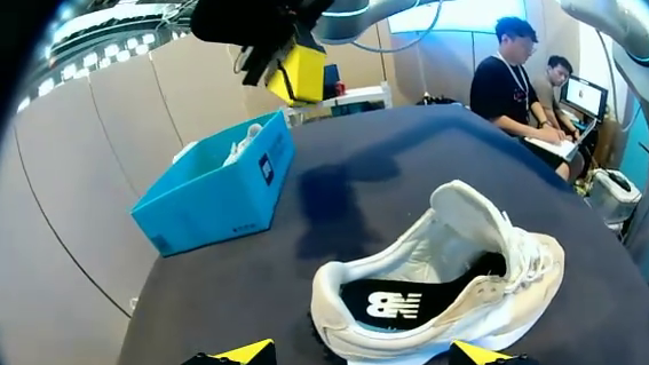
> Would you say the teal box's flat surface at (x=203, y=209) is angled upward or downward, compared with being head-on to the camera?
downward
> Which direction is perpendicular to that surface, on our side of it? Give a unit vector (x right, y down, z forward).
[-0.01, 0.51, -0.86]
